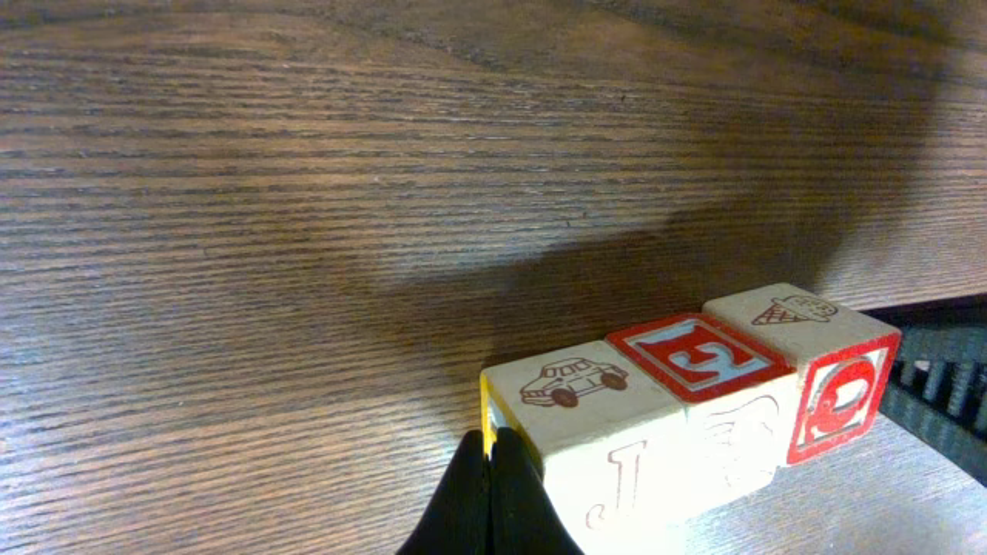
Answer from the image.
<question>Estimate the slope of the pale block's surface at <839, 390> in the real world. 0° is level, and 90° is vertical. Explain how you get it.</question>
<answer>Normal (right, down, forward): x=0.38, y=0.33, z=-0.87
Up: x=0.37, y=0.34, z=-0.86
Result: 1°</answer>
